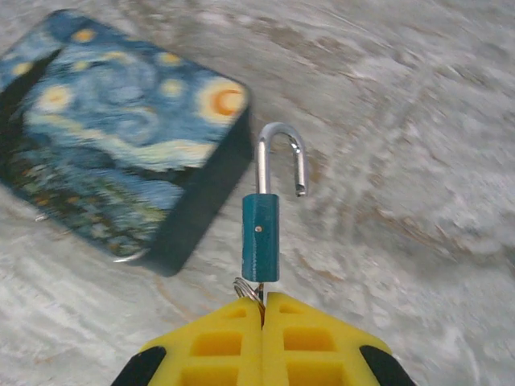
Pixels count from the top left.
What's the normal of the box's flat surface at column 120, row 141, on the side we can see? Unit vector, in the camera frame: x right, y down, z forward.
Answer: [-0.05, -0.38, -0.92]
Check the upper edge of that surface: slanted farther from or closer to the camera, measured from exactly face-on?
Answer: farther
